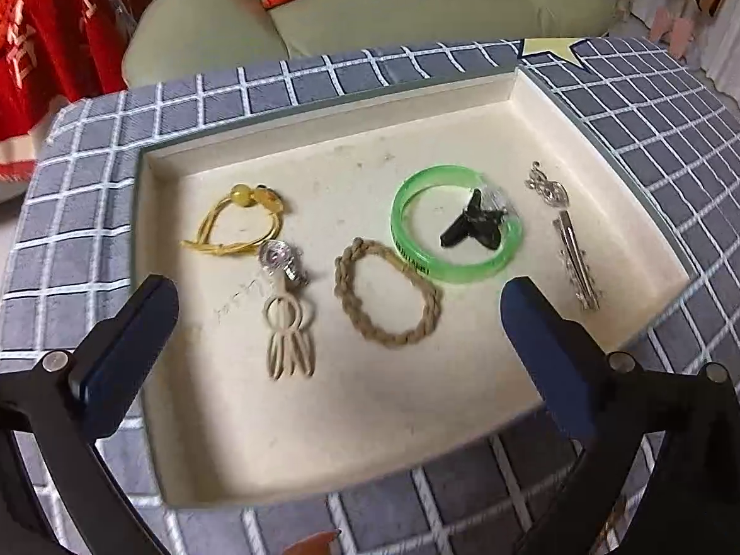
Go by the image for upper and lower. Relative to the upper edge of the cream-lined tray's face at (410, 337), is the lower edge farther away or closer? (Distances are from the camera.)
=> closer
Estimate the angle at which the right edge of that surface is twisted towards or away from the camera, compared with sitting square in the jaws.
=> towards by 2°
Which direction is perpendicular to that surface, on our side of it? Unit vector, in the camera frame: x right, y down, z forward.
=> [0.05, -0.44, -0.90]
